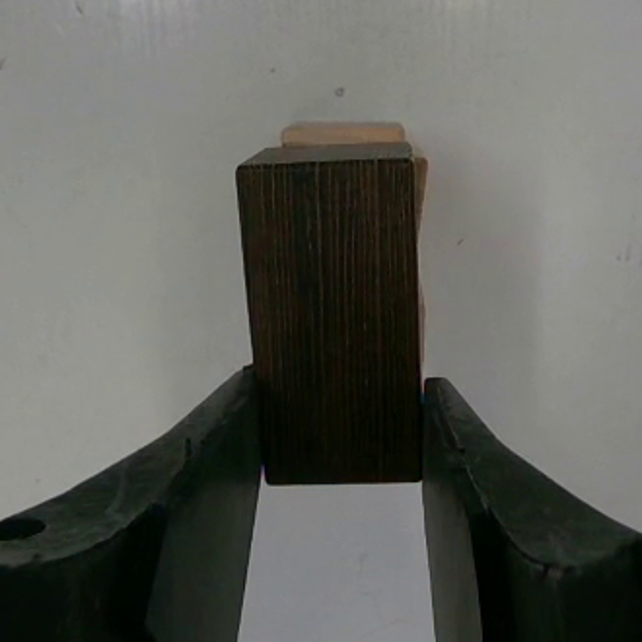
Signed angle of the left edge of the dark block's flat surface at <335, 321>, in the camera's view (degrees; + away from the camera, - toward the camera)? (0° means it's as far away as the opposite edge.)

3

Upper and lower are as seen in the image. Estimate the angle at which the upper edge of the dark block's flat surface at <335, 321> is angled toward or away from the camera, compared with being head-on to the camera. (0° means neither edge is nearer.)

16 degrees toward

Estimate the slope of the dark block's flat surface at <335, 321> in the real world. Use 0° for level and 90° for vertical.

3 degrees

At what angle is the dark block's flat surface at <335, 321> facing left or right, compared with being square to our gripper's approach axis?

0 degrees

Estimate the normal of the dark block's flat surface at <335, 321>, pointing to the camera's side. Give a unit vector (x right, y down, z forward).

(-0.07, 0.28, -0.96)

